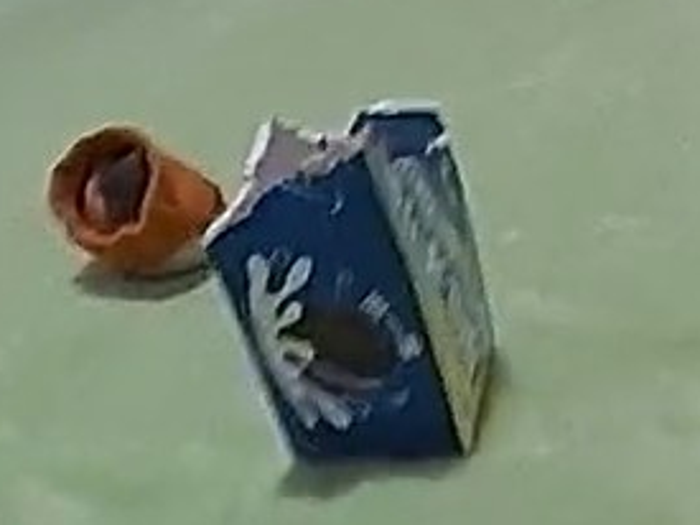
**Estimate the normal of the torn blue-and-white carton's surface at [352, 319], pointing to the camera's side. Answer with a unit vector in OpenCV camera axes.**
(-0.18, 0.38, -0.91)

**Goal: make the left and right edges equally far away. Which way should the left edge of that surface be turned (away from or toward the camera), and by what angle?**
turn it toward the camera by 11°

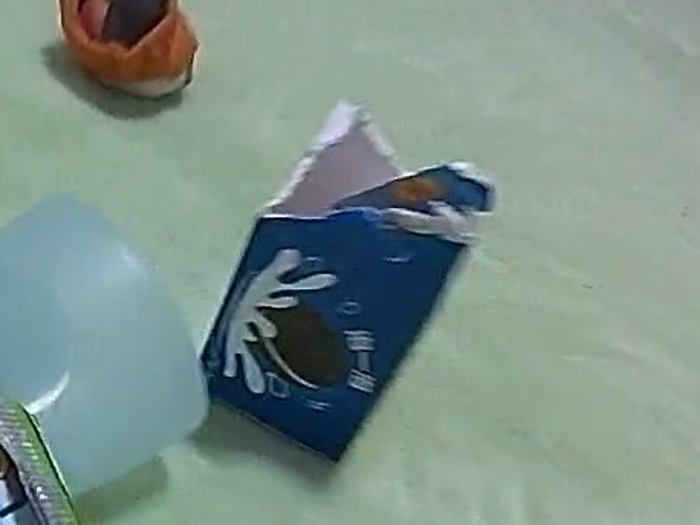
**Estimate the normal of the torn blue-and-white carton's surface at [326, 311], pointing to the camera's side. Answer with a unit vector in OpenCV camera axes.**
(-0.14, 0.50, -0.85)

